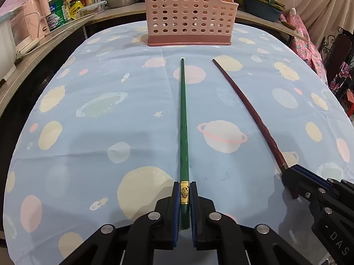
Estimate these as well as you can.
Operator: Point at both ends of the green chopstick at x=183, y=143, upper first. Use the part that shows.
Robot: x=182, y=58 and x=185, y=229
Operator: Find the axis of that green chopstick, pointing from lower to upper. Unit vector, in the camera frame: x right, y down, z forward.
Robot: (0.01, -0.81, 0.59)
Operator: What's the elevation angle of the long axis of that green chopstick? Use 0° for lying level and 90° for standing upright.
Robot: 1°
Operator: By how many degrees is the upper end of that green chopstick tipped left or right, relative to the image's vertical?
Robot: 1° left
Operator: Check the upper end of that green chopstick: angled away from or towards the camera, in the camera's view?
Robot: Away from the camera
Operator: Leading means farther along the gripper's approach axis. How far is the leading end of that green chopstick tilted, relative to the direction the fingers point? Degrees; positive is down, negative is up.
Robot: -44
